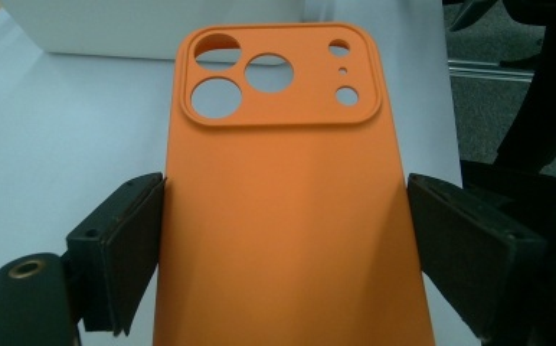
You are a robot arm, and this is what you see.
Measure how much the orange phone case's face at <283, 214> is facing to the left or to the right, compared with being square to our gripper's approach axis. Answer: left by 1 degree
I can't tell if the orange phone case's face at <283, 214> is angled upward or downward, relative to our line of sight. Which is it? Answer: up
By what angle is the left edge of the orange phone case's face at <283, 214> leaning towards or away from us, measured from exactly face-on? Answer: towards by 5 degrees
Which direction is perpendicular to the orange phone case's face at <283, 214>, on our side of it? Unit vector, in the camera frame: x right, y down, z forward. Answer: [0.07, -0.35, -0.94]
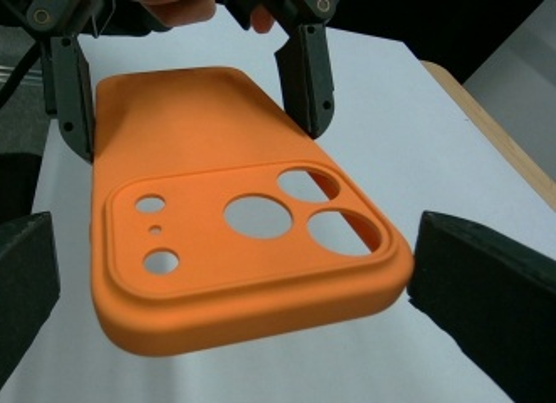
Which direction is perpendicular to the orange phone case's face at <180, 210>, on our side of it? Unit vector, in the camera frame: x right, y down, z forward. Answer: [0.14, -0.79, -0.60]
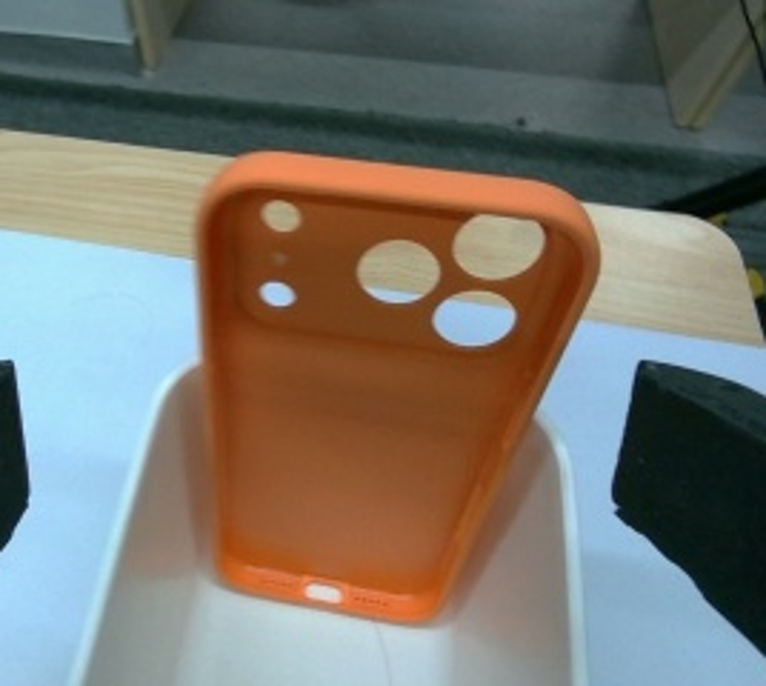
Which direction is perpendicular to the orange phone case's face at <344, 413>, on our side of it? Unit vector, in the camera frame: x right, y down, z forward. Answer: [-0.05, 0.62, -0.78]
